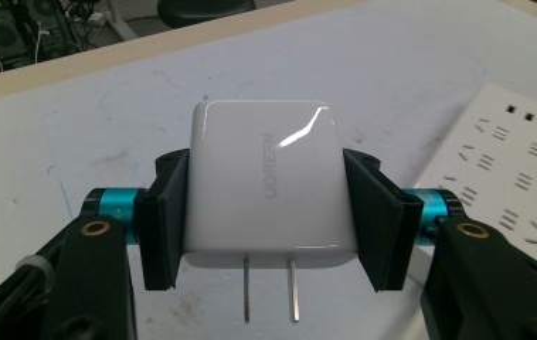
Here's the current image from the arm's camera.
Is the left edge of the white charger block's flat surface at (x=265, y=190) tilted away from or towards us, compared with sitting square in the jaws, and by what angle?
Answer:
0 deg
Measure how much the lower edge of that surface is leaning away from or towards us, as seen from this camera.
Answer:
23 deg towards
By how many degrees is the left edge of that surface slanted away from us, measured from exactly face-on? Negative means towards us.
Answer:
-5
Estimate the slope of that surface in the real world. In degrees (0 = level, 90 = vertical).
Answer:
13 deg
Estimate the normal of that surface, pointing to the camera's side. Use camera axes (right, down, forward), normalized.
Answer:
x=0.08, y=-0.45, z=-0.89
